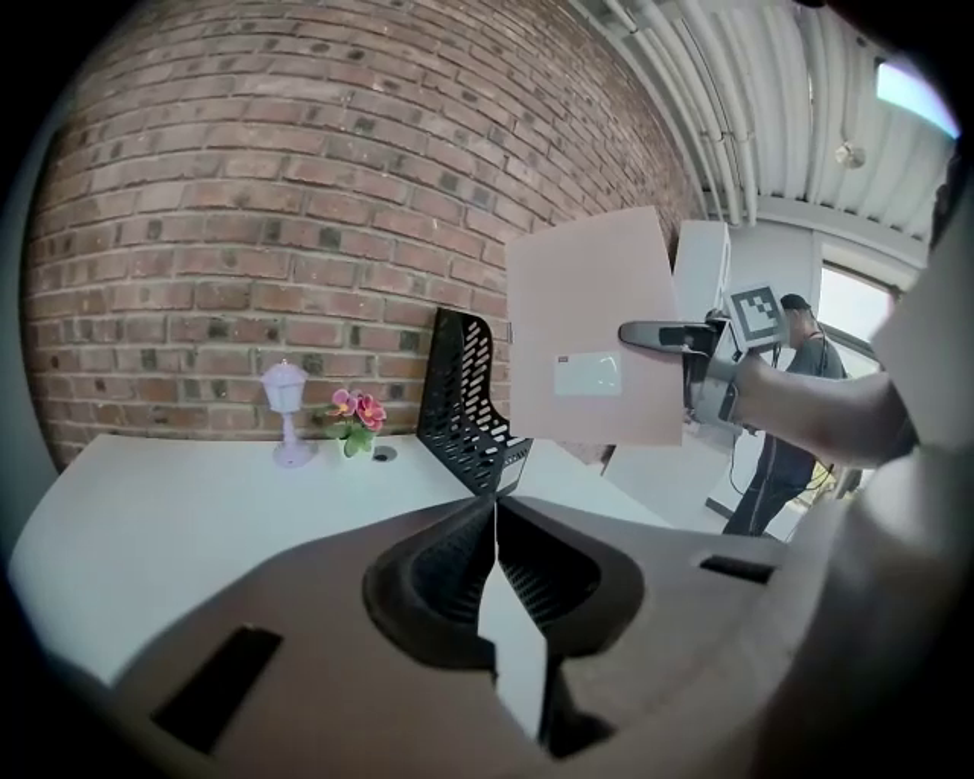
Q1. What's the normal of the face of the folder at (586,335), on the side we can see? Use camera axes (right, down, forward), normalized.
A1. (-0.59, 0.01, -0.81)

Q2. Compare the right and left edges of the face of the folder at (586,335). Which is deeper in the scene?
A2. Left

